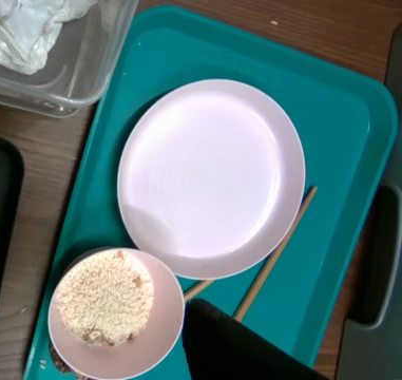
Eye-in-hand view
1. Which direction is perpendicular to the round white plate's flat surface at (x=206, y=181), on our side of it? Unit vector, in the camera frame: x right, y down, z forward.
x=0.49, y=0.12, z=-0.86
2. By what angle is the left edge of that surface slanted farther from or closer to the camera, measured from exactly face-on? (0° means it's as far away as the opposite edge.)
30 degrees closer
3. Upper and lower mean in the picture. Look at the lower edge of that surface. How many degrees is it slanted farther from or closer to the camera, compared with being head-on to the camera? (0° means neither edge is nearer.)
6 degrees farther
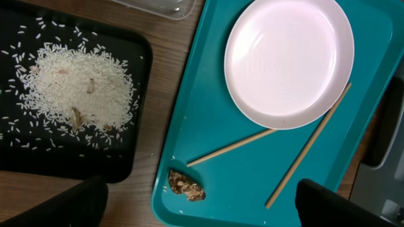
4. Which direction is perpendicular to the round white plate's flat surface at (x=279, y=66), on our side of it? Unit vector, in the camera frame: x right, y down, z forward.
x=0.15, y=0.25, z=-0.96
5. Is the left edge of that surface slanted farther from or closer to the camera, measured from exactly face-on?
Closer
